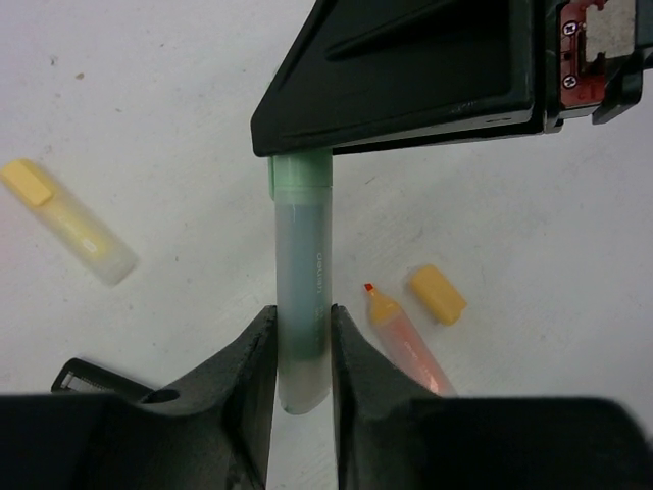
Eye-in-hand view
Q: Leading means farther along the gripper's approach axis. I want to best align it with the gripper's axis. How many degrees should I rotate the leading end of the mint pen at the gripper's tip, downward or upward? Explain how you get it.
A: Ends: upper (302, 150); lower (304, 413)
Axis, lower to upper (right, down, forward): [0.00, -1.00, -0.10]
Fingers: [0.00, -0.74, 0.67]
Result: turn it 48 degrees down
